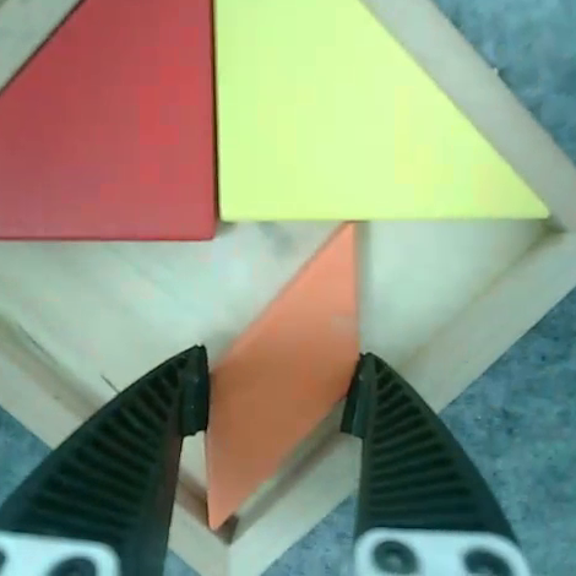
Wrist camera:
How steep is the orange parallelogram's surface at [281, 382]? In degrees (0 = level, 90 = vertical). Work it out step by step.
Normal (right, down, forward): [0.06, 0.17, -0.98]
Up: [0.06, 0.13, -0.99]
Result: 3 degrees.
